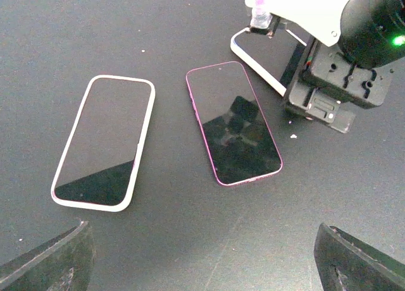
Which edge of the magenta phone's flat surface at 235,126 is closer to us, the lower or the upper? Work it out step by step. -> Normal (right, down, forward): x=0.02, y=-0.40, z=-0.92
Result: the lower edge
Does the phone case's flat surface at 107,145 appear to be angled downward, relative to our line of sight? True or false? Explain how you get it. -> Normal (right, down, forward): x=0.04, y=-0.42, z=-0.91
Result: false
